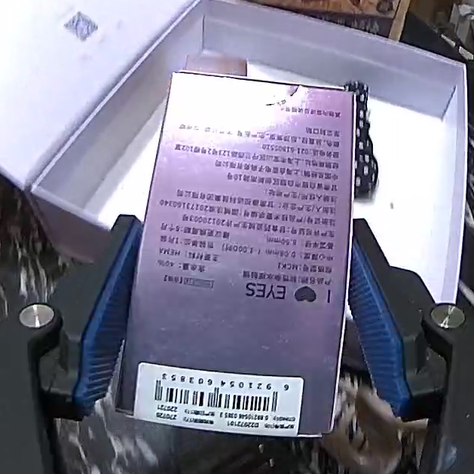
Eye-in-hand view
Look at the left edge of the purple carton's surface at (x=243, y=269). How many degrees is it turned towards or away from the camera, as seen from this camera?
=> towards by 3°
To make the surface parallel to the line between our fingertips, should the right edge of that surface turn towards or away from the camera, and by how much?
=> turn it towards the camera by 2°
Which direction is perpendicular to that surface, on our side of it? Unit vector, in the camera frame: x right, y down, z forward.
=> x=0.05, y=-0.17, z=-0.98
